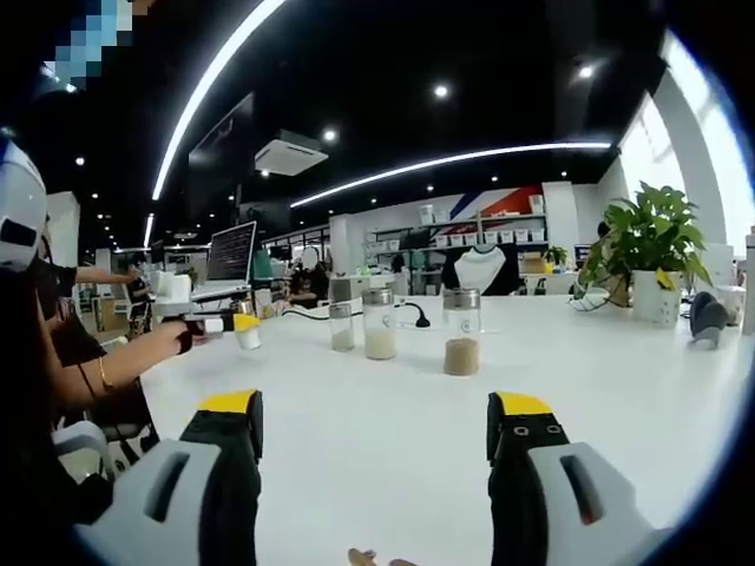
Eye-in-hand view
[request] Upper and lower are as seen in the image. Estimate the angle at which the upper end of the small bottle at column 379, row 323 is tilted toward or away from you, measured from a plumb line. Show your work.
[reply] Ends: upper column 376, row 288; lower column 381, row 358
Axis, lower to upper (right, down, forward): x=-0.06, y=-1.00, z=-0.07
Up: x=-0.06, y=-1.00, z=-0.06
Result: Toward me by 1 degree.
